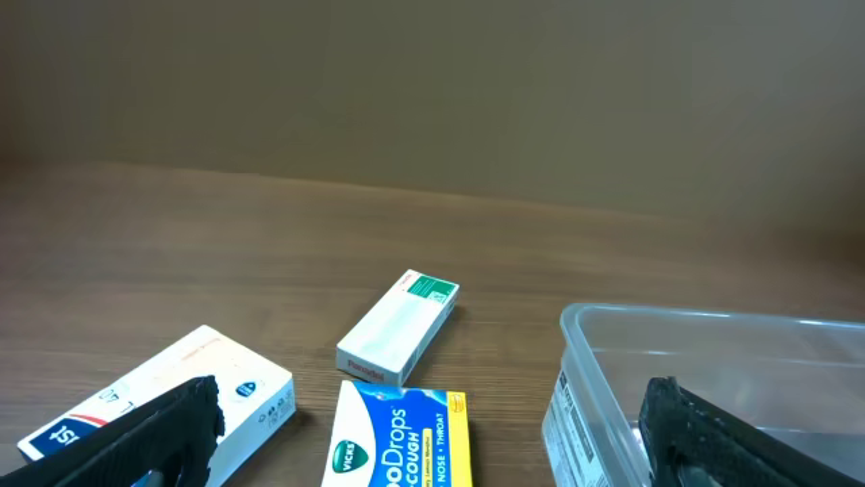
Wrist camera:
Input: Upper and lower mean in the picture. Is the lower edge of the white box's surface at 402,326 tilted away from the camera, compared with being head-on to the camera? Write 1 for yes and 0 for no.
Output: 0
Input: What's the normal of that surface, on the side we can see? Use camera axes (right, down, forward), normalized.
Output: (0.13, -0.85, -0.51)
